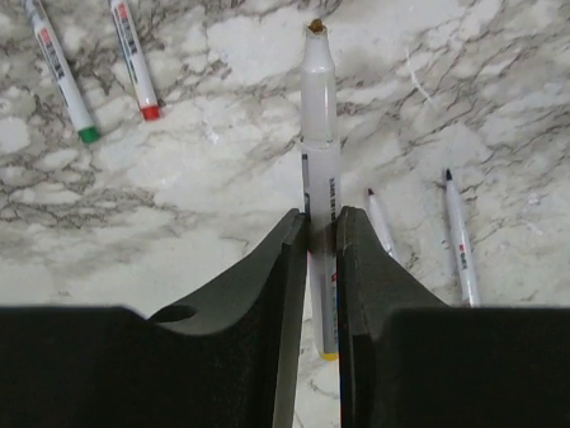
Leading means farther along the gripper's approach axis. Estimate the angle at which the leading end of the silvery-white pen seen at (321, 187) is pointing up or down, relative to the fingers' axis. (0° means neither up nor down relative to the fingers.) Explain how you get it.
Ends: upper (319, 19); lower (324, 360)
Axis, lower to upper (right, down, forward): (-0.06, -0.79, -0.61)
Fingers: (0.07, -0.83, 0.55)
Result: 71 deg up
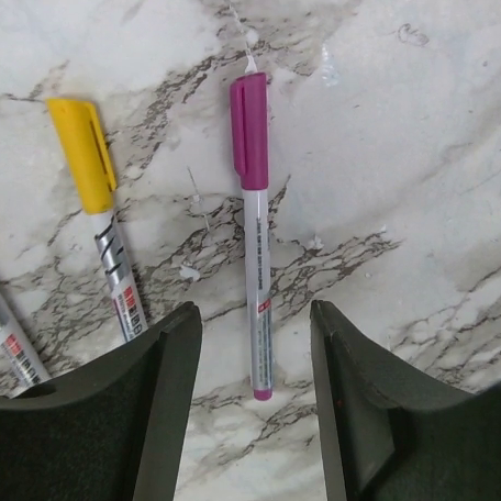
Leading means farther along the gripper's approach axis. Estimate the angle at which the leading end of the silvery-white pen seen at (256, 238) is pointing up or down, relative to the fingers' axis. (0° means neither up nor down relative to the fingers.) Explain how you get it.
Ends: upper (249, 73); lower (264, 399)
Axis, lower to upper (right, down, forward): (-0.05, -0.92, -0.38)
Fingers: (0.03, -0.76, 0.65)
Result: 63 deg up
